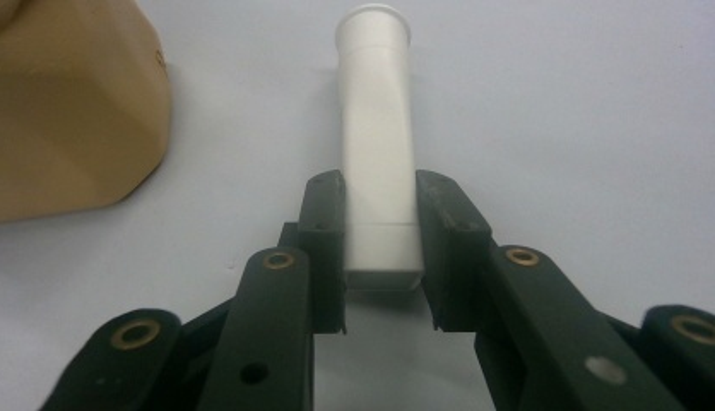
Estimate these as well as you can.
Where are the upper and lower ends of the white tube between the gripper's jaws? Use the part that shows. x=365, y=5 and x=386, y=289
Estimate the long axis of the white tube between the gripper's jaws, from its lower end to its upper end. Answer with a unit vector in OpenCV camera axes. x=-0.04, y=-0.92, z=0.40
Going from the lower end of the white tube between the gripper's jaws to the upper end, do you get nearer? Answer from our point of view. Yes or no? No
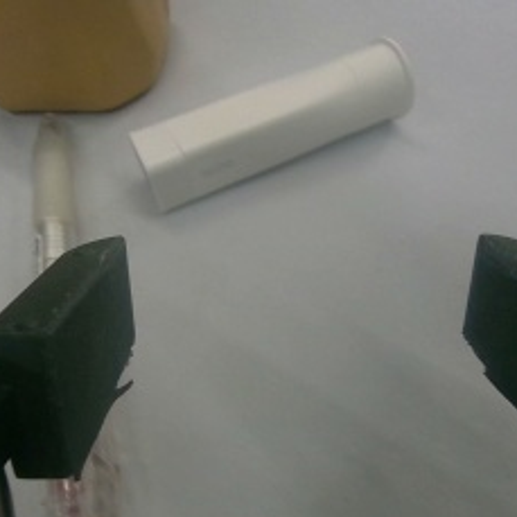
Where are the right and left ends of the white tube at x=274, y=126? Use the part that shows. x=410, y=73 and x=145, y=175
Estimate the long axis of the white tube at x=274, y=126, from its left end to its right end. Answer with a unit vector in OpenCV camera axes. x=0.90, y=-0.40, z=0.17
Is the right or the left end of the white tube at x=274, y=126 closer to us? The left end
